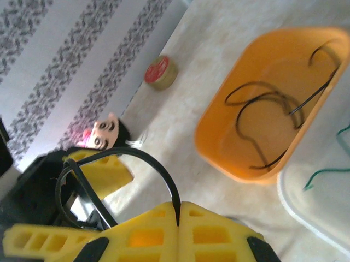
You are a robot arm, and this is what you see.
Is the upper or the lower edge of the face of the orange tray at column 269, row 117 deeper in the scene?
Upper

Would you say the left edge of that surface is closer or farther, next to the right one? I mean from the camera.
Farther

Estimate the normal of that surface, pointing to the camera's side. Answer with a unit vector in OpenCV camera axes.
[-0.64, -0.40, -0.65]

